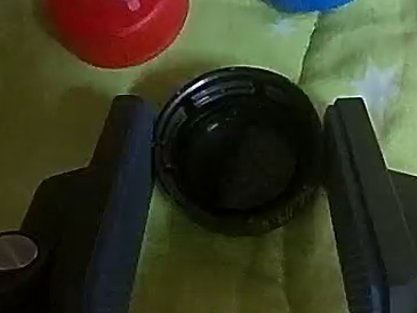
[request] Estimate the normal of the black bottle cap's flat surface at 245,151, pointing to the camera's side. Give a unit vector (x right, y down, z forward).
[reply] (-0.13, 0.02, -0.99)
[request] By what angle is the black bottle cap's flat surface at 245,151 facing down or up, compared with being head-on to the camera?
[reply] Down by 1 degree.
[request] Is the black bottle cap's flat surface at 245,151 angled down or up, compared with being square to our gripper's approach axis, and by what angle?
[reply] Up by 32 degrees.
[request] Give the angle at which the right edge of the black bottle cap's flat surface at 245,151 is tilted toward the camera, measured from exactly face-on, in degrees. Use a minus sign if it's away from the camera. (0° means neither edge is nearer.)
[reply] 5
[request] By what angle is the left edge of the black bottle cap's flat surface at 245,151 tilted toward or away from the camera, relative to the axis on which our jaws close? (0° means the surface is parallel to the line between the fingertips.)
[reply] Away from the camera by 5 degrees.
